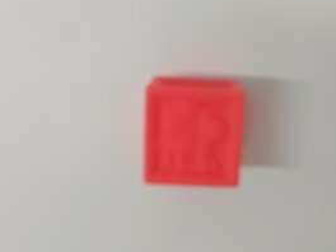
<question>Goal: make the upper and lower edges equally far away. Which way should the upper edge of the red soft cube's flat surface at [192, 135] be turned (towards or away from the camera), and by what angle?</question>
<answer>Turn it away from the camera by 8°</answer>
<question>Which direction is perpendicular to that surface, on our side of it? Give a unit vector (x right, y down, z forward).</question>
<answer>(-0.01, 0.12, -0.99)</answer>
